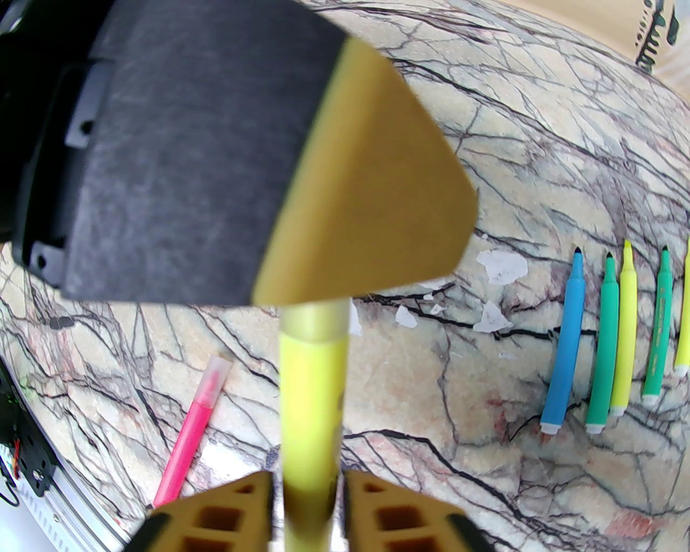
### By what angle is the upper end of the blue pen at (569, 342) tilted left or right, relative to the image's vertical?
9 degrees right

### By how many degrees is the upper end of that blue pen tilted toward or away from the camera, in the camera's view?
14 degrees away from the camera

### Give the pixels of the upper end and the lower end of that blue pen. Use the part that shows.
(577, 247) and (548, 434)

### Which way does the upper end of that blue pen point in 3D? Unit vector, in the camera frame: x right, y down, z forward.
[0.29, -0.92, 0.27]

